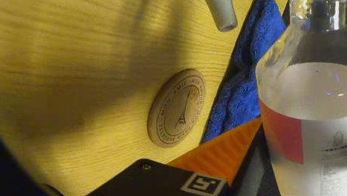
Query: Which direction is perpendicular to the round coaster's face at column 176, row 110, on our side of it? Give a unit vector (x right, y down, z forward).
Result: x=0.75, y=0.35, z=-0.55
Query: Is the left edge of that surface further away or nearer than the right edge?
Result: Nearer.
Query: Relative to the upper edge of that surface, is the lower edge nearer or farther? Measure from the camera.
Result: Farther.
